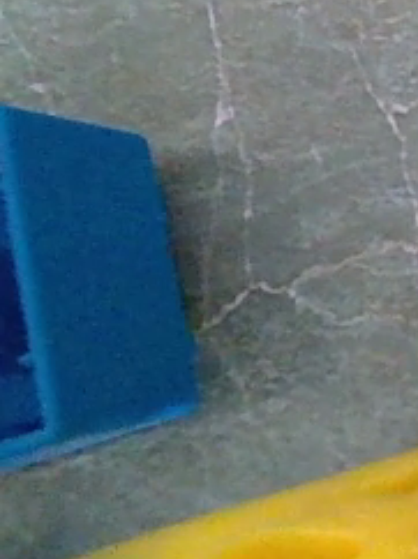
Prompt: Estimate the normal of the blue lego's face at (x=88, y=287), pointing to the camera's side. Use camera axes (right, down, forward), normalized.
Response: x=0.79, y=-0.27, z=-0.56

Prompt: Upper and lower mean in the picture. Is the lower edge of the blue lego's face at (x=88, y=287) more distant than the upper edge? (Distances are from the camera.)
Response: no

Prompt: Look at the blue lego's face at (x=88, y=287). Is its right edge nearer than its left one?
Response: no

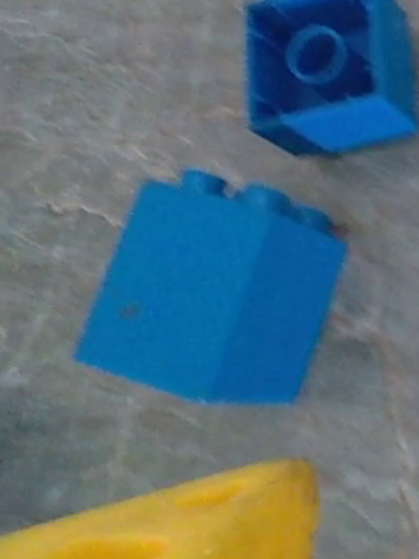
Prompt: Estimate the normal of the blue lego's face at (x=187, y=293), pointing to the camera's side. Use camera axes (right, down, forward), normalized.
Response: x=-0.59, y=-0.17, z=-0.79

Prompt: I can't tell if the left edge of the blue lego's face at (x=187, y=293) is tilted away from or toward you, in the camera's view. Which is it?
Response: away from me

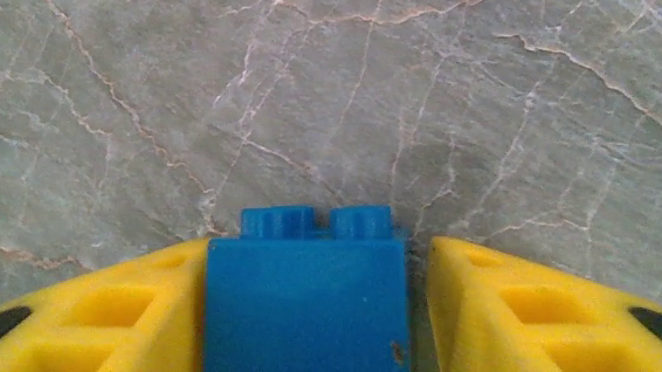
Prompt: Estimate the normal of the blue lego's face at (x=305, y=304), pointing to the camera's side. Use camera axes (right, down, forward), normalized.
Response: x=-0.04, y=0.06, z=-1.00

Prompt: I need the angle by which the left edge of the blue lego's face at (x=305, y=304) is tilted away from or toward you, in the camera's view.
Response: away from me by 6°

